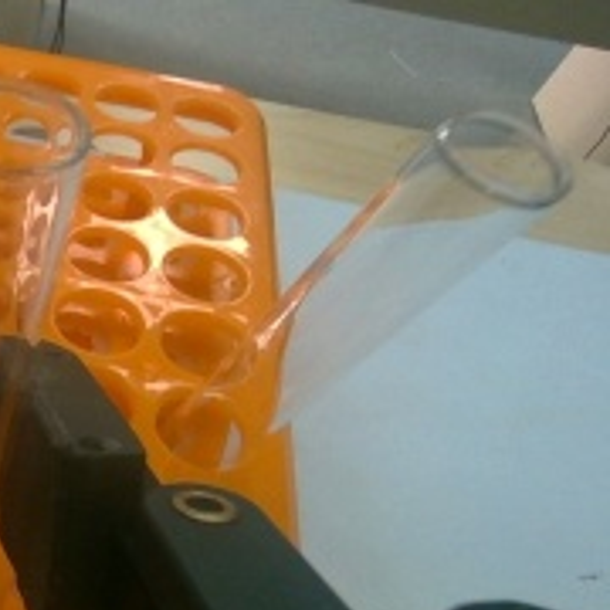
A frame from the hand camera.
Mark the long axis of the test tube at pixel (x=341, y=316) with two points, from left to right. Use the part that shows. (x=191, y=465) and (x=533, y=126)
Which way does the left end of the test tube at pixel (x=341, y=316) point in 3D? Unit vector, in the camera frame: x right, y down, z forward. [-0.42, 0.53, 0.74]
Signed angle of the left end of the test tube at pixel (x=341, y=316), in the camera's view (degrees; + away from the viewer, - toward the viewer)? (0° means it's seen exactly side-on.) 50
